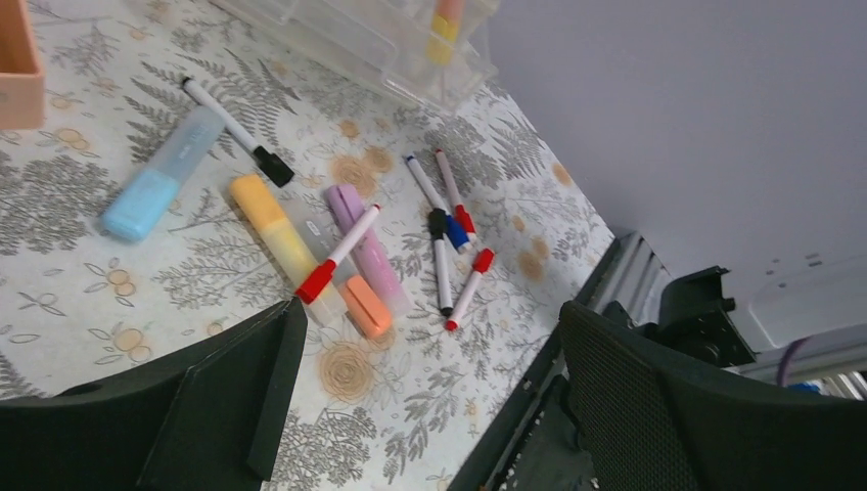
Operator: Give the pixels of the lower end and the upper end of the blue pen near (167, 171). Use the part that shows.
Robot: (117, 235) and (213, 111)
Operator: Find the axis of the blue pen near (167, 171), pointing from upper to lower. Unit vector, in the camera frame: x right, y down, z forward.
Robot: [-0.09, 0.74, -0.67]
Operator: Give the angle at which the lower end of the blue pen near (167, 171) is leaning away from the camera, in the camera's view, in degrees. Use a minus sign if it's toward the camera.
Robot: -39
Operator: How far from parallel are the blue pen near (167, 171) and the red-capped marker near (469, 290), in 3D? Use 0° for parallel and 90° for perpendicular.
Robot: 19 degrees
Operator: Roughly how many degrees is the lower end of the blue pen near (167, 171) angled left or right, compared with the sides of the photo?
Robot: left by 38 degrees
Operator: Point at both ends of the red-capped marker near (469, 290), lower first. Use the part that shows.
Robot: (449, 331) and (490, 249)
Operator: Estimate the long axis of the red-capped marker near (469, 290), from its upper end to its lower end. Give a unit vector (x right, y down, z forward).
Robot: [-0.39, 0.59, -0.71]
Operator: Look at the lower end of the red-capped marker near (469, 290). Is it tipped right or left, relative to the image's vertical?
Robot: left
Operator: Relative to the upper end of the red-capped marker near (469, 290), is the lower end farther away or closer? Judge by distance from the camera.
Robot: closer
